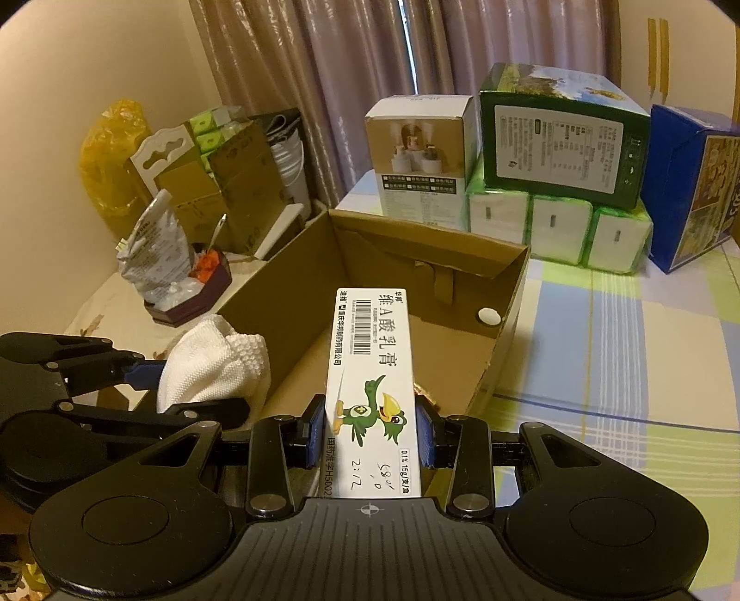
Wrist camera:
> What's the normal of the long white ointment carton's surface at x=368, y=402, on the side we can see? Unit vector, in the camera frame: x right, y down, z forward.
[-0.01, -0.72, -0.69]
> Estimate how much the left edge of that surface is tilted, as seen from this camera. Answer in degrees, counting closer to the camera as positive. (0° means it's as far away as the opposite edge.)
-1
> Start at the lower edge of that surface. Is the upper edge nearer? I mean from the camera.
No.
